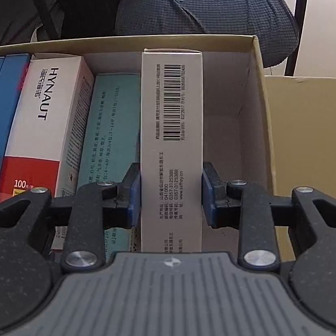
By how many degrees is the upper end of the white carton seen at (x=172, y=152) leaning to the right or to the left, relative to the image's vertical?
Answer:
2° right
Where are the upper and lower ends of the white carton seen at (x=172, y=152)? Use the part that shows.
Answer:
(x=176, y=50) and (x=168, y=252)
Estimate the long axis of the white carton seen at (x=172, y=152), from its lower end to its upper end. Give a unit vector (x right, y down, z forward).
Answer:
[0.04, -1.00, -0.04]
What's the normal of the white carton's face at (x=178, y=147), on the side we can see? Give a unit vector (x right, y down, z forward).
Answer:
[0.00, 0.04, -1.00]
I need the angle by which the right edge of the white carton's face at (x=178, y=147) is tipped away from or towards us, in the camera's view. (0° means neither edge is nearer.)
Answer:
2° away
